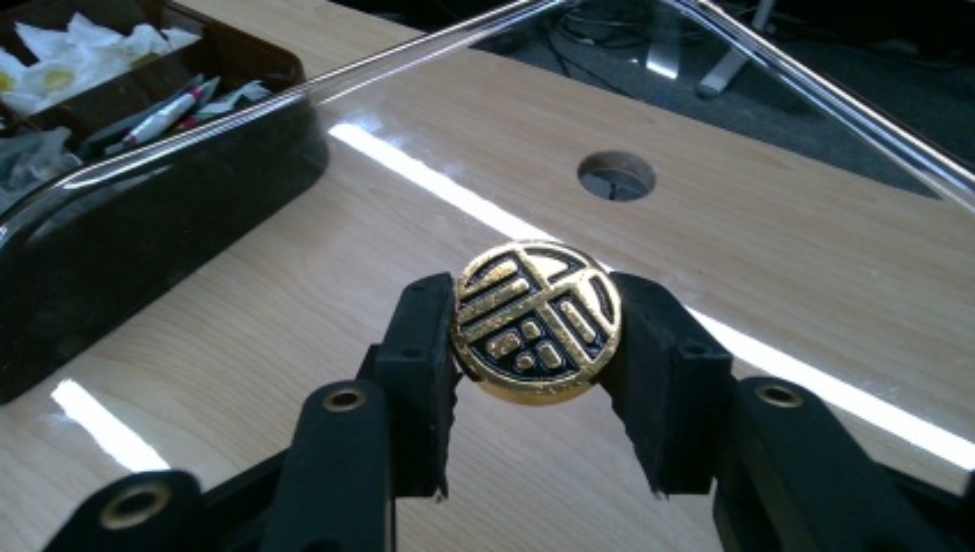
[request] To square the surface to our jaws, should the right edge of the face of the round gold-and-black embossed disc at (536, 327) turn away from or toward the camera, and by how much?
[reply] Turn it 9 degrees away from the camera.
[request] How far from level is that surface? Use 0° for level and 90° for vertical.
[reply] 9 degrees.
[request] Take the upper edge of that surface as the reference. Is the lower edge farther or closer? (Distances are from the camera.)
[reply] Closer.
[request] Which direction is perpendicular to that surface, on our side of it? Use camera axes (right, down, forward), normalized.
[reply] (-0.15, -0.55, -0.82)
